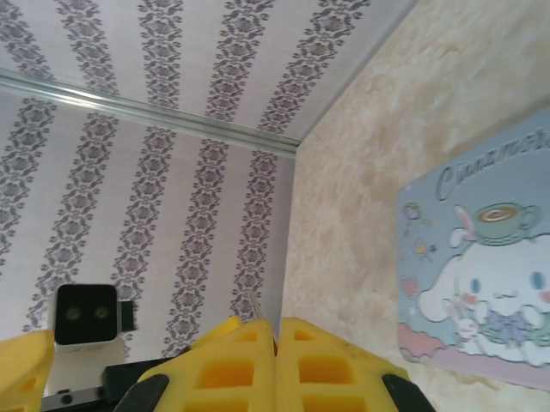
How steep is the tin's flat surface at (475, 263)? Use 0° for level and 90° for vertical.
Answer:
1°
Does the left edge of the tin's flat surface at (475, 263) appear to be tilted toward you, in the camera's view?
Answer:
no
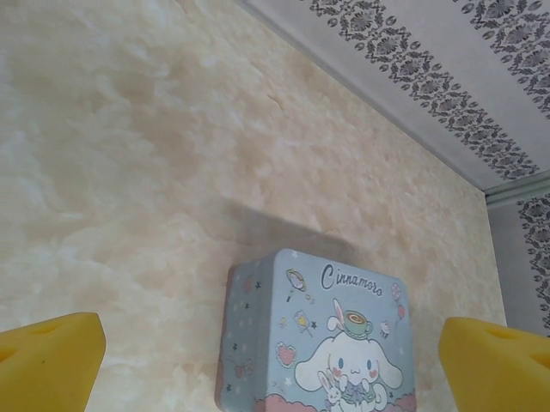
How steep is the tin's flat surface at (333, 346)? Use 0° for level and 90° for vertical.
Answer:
1°
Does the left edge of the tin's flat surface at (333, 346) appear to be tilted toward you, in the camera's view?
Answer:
yes
